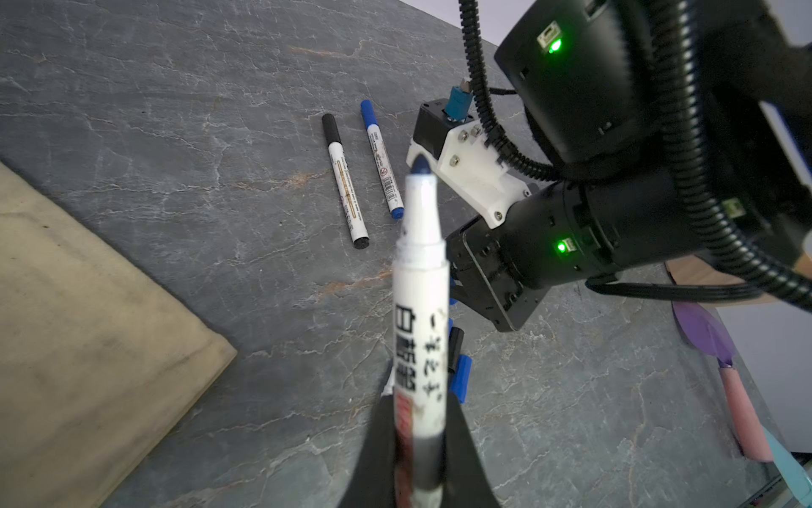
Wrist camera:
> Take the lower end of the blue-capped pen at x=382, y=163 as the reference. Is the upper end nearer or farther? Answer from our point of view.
Farther.
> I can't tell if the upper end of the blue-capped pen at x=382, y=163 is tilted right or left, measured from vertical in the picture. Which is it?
Left.
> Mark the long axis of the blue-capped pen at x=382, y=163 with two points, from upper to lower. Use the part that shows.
x=364, y=100 and x=399, y=219
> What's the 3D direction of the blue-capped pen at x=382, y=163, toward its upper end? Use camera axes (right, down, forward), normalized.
[-0.29, -0.90, 0.32]
